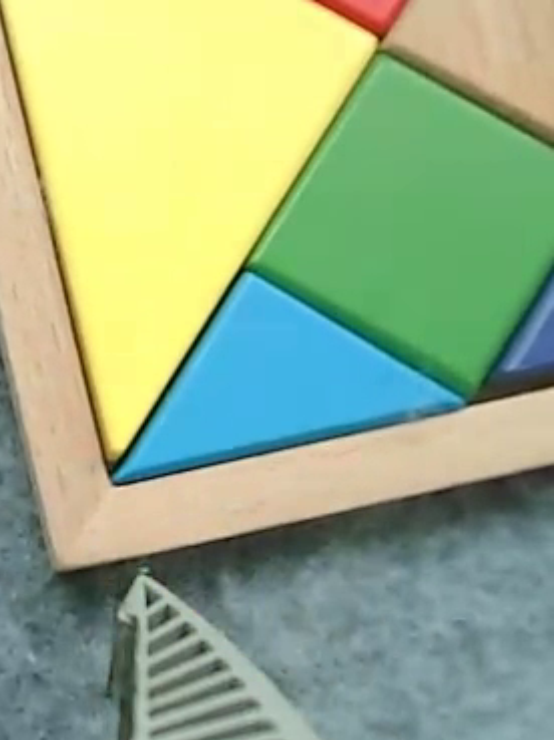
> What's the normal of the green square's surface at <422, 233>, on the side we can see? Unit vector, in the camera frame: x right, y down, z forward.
x=0.29, y=-0.17, z=-0.94
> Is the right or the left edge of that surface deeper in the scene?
right
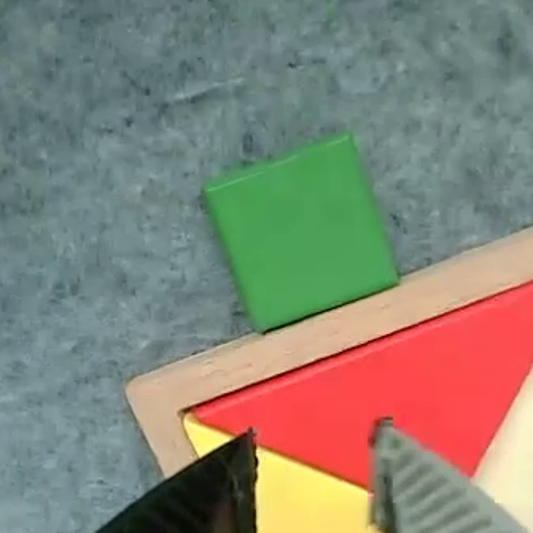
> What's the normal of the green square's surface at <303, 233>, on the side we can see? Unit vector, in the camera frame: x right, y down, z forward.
x=-0.10, y=0.12, z=-0.99
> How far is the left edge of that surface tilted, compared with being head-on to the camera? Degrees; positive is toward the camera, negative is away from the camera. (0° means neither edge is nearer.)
-3
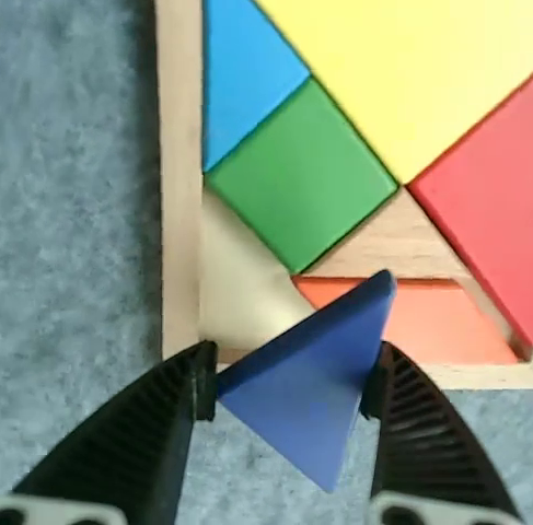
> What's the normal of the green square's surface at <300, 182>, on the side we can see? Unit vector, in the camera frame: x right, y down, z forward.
x=0.14, y=0.32, z=-0.94
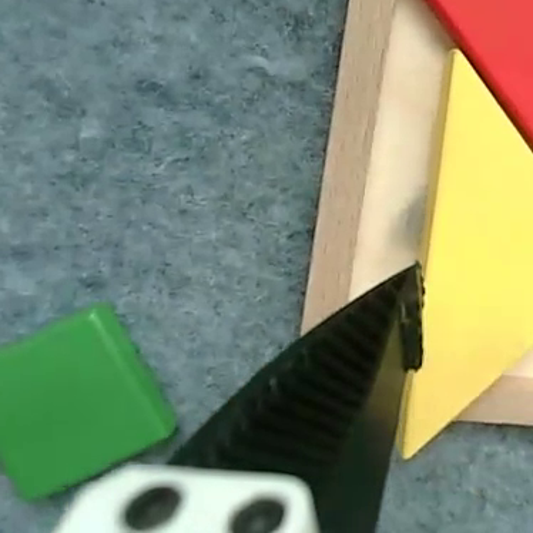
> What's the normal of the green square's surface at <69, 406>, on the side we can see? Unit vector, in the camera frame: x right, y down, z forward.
x=-0.12, y=0.25, z=-0.96
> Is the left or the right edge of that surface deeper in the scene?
left
